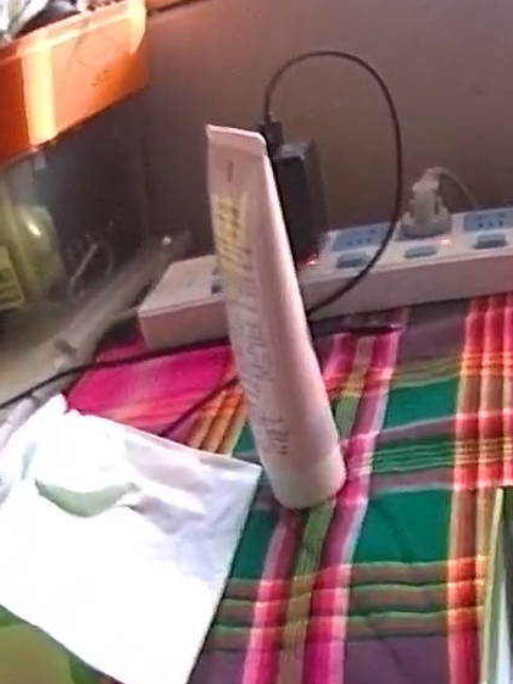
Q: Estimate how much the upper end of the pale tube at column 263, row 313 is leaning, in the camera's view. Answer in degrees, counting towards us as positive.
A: 22
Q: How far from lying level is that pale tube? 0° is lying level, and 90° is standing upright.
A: 87°.
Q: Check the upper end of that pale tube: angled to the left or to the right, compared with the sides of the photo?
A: Left.
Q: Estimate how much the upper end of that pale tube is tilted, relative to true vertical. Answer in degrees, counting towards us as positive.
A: -3
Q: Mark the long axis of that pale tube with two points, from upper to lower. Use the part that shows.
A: column 233, row 119 and column 314, row 505
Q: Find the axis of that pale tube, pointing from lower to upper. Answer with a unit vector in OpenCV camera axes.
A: [-0.25, -0.89, -0.39]
